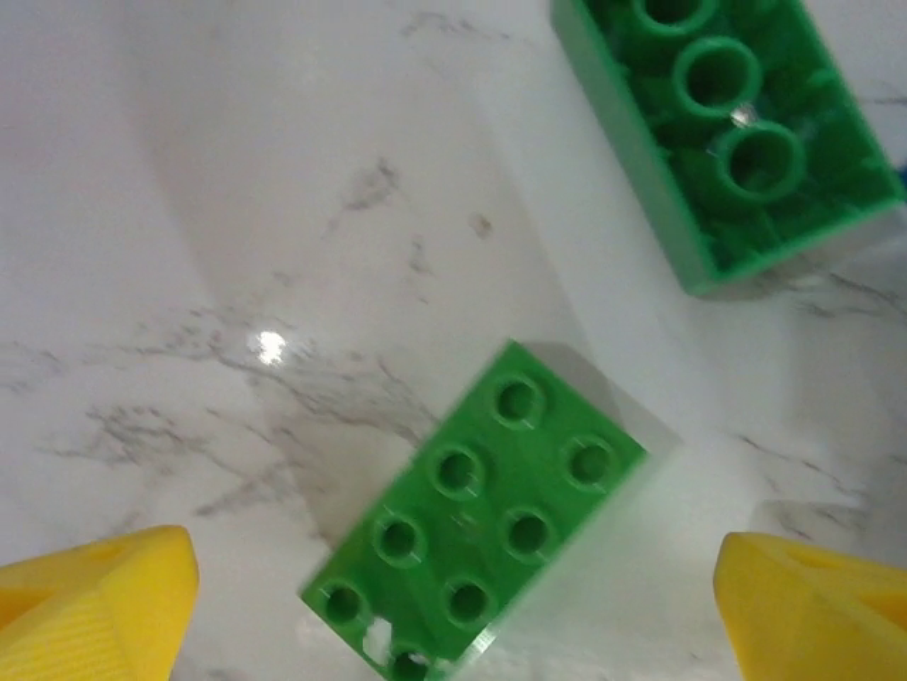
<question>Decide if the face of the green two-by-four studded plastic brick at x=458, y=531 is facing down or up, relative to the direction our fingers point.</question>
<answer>up</answer>
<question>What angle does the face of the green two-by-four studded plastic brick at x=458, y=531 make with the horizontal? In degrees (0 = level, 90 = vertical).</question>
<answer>1 deg</answer>
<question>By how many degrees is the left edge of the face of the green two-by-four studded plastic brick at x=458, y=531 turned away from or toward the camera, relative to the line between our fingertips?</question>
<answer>9 deg away</answer>
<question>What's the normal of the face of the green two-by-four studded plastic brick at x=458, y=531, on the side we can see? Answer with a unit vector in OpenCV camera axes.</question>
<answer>x=-0.17, y=-0.04, z=-0.98</answer>
